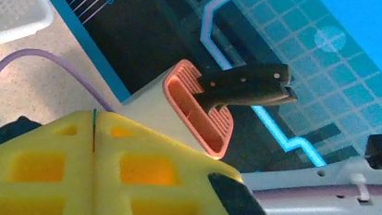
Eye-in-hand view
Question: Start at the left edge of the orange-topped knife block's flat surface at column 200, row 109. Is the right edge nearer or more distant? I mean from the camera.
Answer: More distant

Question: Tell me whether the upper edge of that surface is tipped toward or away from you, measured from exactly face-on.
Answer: Away from me

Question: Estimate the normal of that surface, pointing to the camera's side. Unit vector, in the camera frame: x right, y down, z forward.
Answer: [0.76, -0.44, -0.48]

